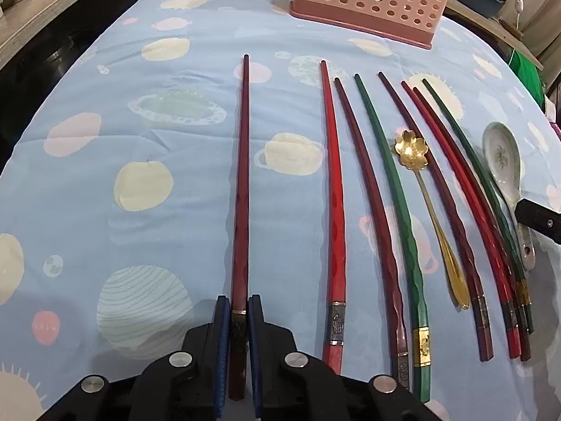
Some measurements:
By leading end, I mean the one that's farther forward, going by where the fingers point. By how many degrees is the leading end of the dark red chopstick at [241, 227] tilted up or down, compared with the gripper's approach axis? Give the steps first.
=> Ends: upper [246, 54]; lower [236, 400]
Axis, lower to upper (right, down, forward): x=-0.04, y=-0.86, z=0.52
Fingers: x=-0.15, y=-0.20, z=0.97
Result: up by 47°
